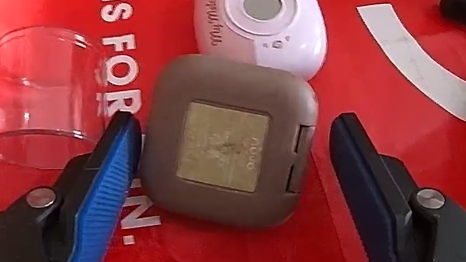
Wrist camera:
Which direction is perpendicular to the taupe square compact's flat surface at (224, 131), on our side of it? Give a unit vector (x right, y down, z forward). x=-0.01, y=-0.04, z=-1.00
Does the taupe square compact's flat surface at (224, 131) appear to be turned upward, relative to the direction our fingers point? Yes.
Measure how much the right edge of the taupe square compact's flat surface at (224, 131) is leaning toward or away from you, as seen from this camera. Toward me by 2 deg.
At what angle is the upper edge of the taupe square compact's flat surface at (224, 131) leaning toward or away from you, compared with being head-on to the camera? Away from me by 2 deg.
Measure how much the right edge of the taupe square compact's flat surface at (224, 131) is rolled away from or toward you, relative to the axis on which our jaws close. Toward me by 2 deg.
